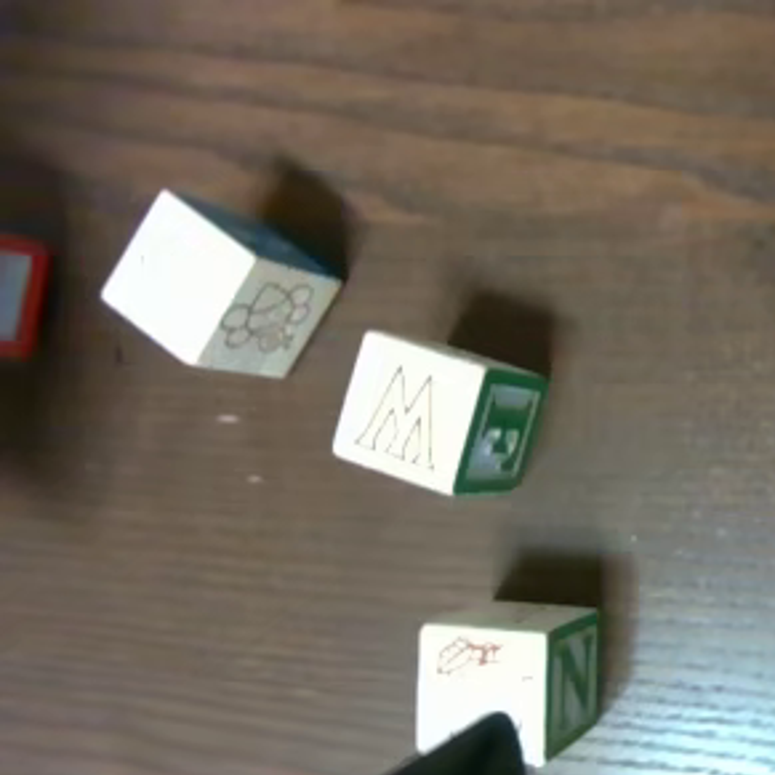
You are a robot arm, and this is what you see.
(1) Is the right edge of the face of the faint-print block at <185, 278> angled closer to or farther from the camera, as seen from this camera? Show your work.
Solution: Normal (right, down, forward): x=-0.59, y=-0.07, z=-0.80
Result: Closer.
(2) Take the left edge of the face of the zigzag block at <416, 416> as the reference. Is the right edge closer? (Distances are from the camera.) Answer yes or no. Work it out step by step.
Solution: Normal (right, down, forward): x=-0.58, y=-0.08, z=-0.81
Result: Yes.
